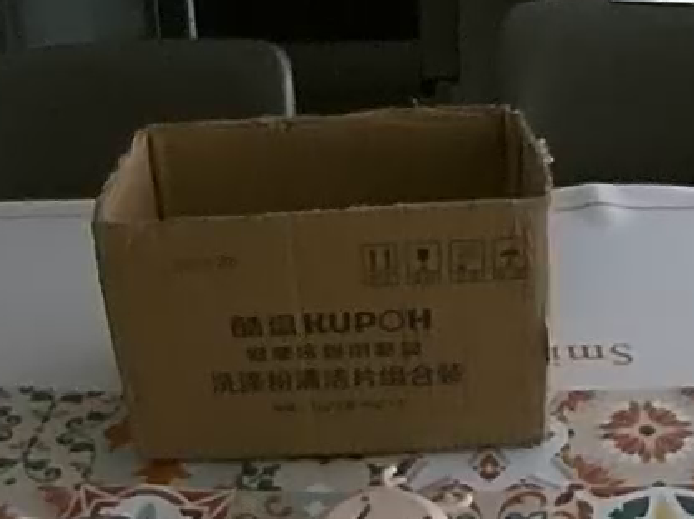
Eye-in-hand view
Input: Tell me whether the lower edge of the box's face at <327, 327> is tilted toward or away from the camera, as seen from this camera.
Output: Away from the camera.
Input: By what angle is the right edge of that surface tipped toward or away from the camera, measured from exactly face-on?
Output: Toward the camera by 3 degrees.
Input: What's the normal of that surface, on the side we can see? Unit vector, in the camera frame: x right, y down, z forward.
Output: (-0.03, 0.49, -0.87)
